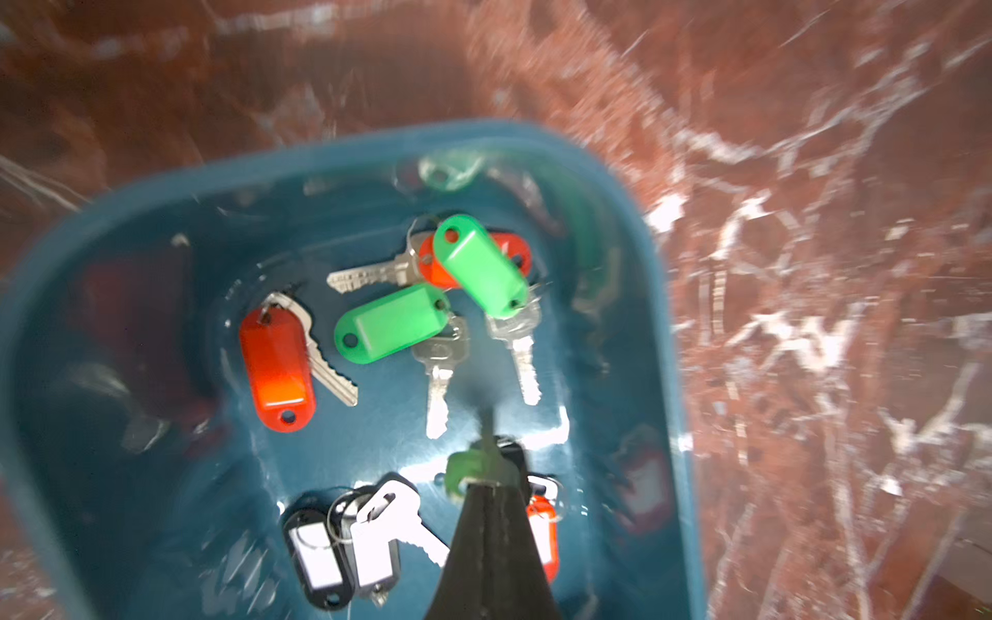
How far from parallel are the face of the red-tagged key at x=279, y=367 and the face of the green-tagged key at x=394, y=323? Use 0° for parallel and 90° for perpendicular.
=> 4 deg
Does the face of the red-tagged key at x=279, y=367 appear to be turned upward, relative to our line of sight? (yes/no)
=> no
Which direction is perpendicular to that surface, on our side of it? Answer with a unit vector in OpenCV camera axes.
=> (0.23, 0.17, -0.96)
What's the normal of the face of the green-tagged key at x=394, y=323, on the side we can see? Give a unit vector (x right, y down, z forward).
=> (0.16, 0.14, -0.98)
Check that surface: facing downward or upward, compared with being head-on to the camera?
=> down
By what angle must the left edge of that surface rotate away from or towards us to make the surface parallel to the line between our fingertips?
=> turn it away from us by 9 deg
